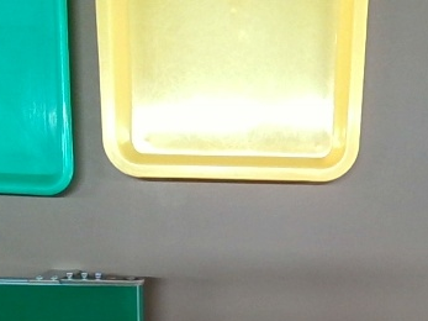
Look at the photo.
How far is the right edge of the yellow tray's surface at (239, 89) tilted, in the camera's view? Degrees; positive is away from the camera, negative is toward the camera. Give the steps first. Normal (right, down, forward): x=-0.08, y=-0.04, z=-1.00
Result: -2
